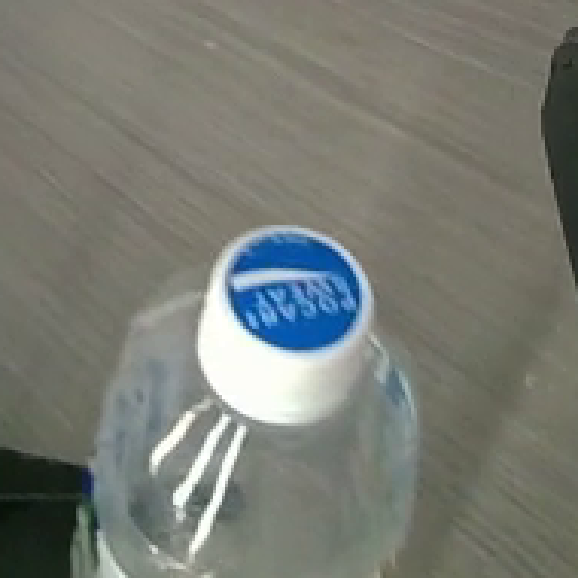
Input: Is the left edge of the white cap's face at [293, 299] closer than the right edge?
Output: yes
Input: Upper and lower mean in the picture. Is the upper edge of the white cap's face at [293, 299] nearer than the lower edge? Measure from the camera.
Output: no
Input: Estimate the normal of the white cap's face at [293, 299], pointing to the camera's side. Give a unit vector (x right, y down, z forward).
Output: (0.14, -0.55, -0.82)
